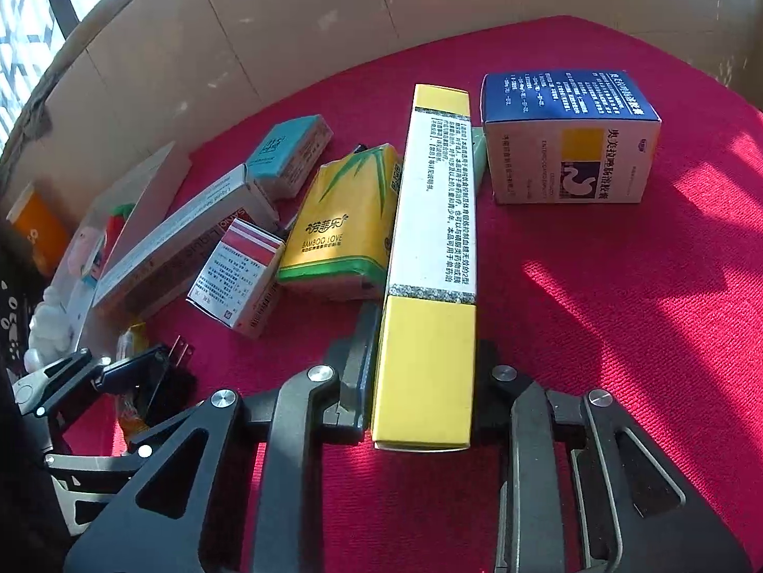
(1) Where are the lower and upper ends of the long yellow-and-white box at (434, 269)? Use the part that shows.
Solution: (421, 452) and (442, 85)
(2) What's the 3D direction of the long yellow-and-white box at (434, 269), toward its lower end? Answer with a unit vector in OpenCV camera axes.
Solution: (-0.13, 0.92, -0.37)
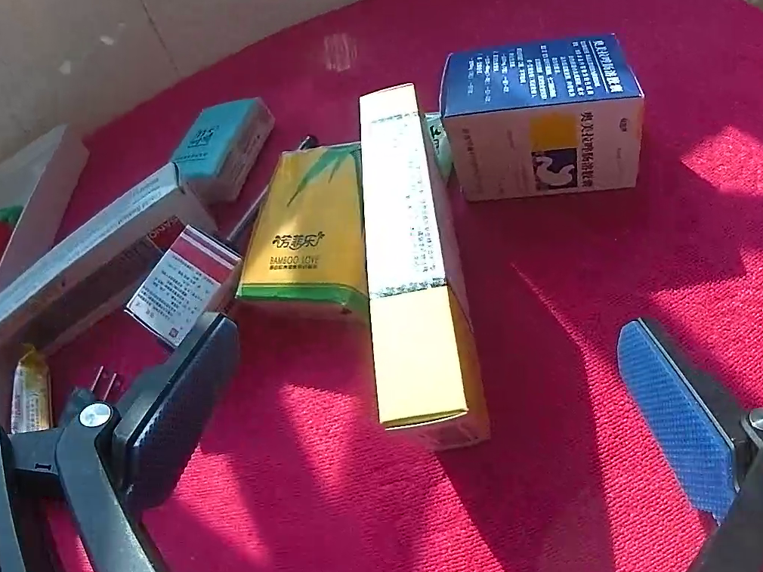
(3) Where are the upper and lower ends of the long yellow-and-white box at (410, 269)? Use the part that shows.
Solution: (387, 86) and (436, 451)
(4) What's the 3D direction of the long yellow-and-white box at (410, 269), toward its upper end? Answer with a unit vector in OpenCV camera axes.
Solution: (-0.08, -0.89, 0.45)
